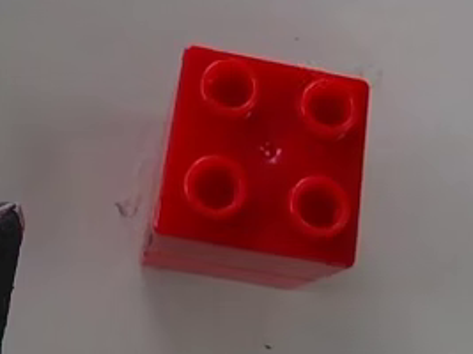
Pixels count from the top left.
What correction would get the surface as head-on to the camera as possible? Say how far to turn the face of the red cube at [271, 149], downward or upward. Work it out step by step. Normal (right, down, forward): x=0.15, y=-0.25, z=-0.96
Result: turn it 17 deg down
